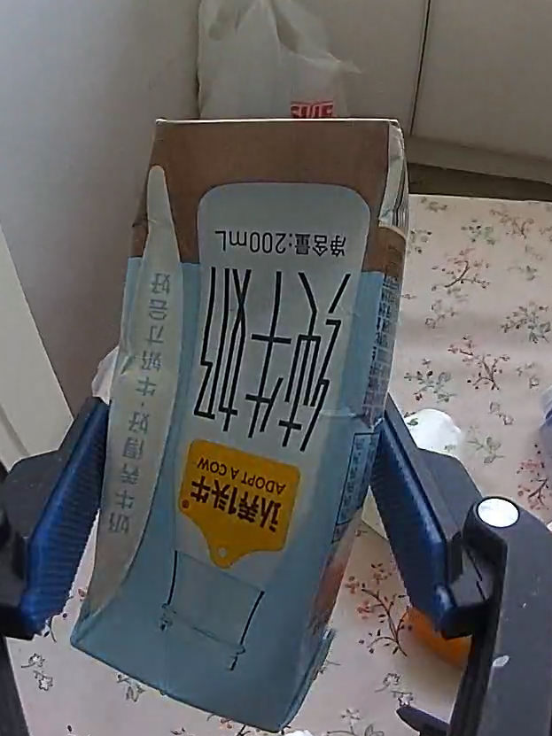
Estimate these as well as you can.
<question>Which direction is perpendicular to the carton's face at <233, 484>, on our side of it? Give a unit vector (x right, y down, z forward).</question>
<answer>x=-0.36, y=-0.06, z=-0.93</answer>
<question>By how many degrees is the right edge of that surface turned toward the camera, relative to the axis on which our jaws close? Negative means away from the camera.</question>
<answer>26</answer>
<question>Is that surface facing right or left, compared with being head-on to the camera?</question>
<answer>left</answer>
